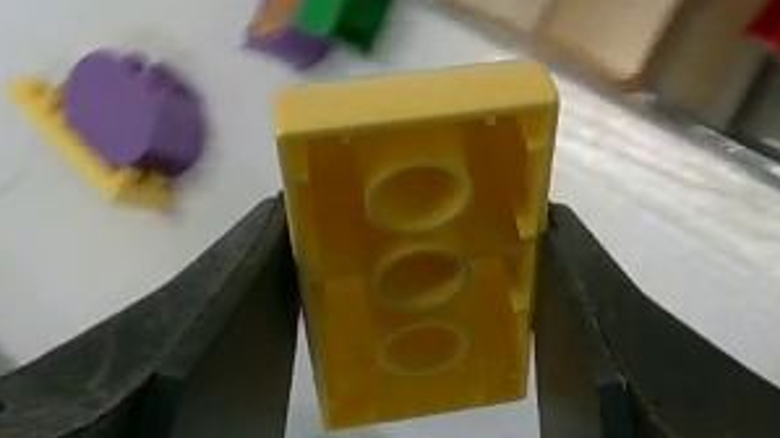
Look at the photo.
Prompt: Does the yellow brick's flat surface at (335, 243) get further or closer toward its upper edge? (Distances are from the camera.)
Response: Closer.

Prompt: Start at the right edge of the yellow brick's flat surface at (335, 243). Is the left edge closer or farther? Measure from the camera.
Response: Closer.

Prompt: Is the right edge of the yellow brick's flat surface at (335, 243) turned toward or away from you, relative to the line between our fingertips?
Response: Away from me.

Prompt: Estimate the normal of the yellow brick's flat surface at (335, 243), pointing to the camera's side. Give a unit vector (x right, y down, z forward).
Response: (0.17, 0.73, -0.66)

